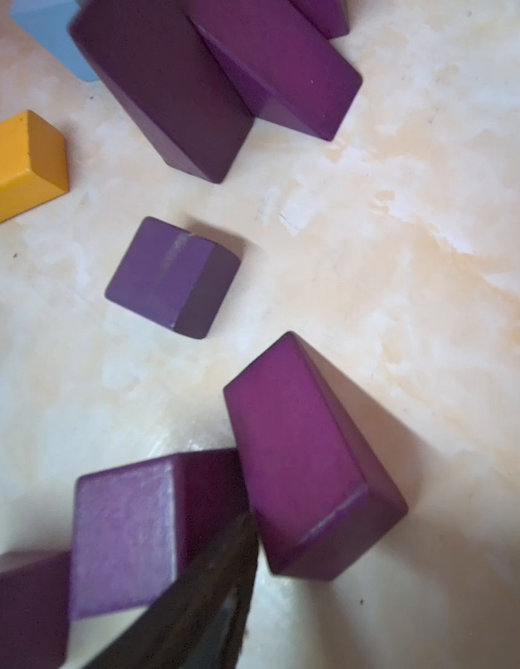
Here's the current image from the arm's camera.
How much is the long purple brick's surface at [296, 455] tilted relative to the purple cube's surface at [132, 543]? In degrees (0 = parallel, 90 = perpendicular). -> 19 degrees
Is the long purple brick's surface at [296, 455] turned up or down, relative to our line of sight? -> up
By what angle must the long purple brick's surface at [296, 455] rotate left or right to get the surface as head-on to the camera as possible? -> turn it 36 degrees right
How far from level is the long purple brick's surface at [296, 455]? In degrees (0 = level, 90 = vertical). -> 19 degrees
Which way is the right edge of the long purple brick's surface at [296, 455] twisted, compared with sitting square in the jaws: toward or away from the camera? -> toward the camera
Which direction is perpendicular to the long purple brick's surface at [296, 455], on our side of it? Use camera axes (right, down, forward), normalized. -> [-0.63, -0.43, -0.65]
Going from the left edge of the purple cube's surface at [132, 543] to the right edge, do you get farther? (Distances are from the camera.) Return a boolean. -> false
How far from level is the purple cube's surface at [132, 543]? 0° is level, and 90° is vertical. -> 1 degree
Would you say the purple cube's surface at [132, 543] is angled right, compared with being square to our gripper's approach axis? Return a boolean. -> false
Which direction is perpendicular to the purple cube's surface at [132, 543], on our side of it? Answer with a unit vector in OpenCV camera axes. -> [-0.47, -0.22, -0.85]
